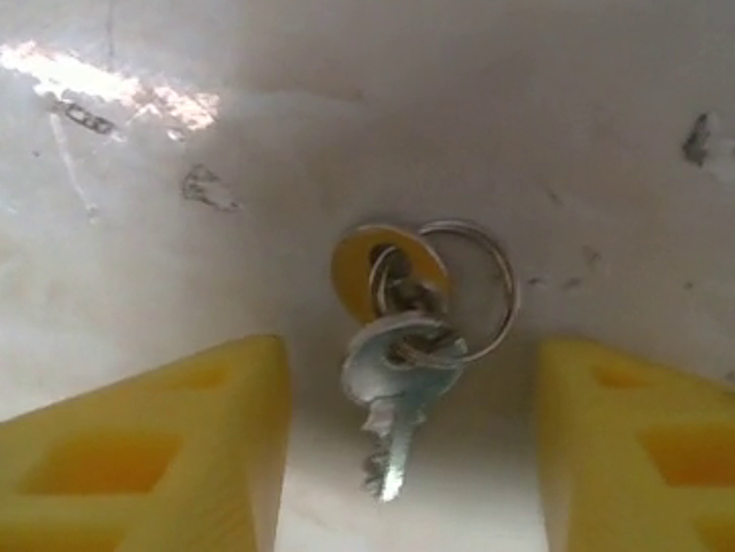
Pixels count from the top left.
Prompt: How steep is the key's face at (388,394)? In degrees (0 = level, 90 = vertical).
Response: 6°

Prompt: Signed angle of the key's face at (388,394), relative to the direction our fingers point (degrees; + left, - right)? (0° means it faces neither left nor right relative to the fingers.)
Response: 4

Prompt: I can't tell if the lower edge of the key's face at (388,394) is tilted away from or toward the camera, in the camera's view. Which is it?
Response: away

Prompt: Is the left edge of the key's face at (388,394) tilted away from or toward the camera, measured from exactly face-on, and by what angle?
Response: away by 6°

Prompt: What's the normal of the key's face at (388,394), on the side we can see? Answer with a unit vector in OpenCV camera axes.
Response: (-0.10, 0.58, -0.81)

